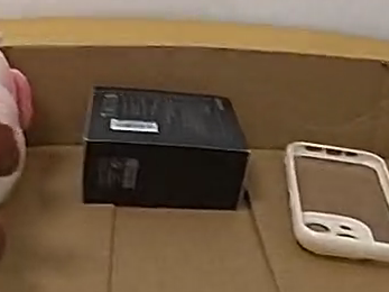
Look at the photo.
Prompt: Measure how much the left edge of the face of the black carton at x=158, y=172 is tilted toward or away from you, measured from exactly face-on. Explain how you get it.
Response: Normal (right, down, forward): [0.09, 0.35, -0.93]
Result: 3 degrees toward.

